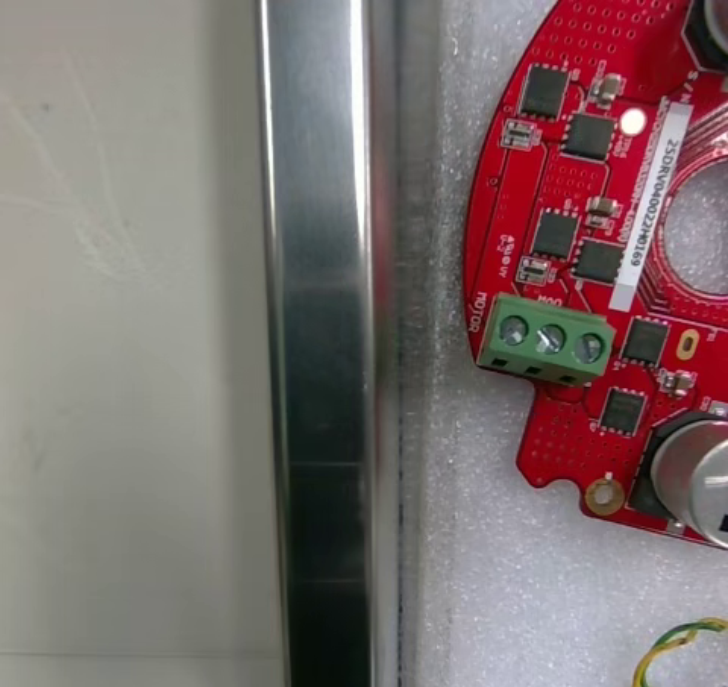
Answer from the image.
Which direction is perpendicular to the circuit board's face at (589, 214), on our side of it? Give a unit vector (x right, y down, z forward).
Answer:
(-0.06, -0.01, -1.00)
